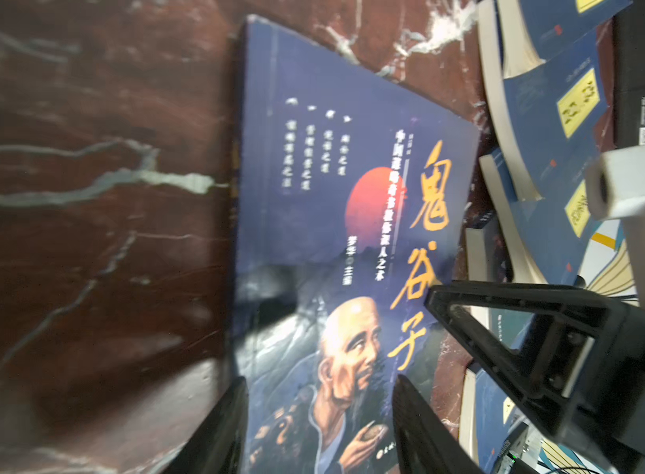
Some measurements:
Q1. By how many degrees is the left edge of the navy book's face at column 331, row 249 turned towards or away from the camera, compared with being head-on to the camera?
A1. 38 deg towards.

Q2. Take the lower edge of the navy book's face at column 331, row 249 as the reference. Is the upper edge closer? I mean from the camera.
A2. Yes.

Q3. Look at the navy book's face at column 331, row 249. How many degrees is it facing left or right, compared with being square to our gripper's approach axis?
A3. 35 deg right.

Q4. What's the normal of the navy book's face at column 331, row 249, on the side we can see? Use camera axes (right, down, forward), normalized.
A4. x=0.57, y=0.20, z=-0.80

